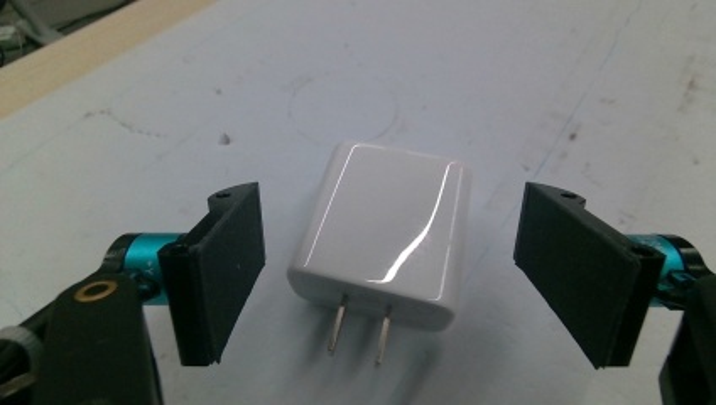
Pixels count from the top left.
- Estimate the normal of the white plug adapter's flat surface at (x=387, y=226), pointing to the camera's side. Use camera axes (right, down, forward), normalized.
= x=0.00, y=-0.54, z=-0.84
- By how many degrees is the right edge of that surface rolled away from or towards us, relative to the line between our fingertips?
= 0°
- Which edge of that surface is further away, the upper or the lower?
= Upper
